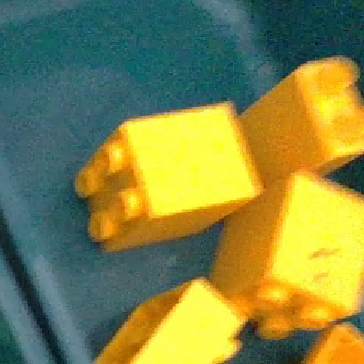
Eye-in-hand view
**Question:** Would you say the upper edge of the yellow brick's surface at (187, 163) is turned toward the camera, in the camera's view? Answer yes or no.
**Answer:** no

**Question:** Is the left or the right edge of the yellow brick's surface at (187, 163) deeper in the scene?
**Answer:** right

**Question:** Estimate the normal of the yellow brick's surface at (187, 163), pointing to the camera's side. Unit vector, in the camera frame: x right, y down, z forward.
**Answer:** x=0.50, y=-0.41, z=-0.76

